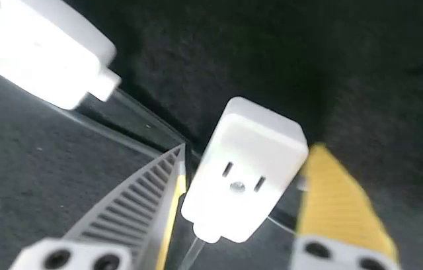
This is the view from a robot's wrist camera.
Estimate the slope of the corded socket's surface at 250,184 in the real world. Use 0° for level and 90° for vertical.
2°
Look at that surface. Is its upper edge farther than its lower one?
no
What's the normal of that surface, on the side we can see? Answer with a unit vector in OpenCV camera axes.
(-0.16, 0.50, -0.85)
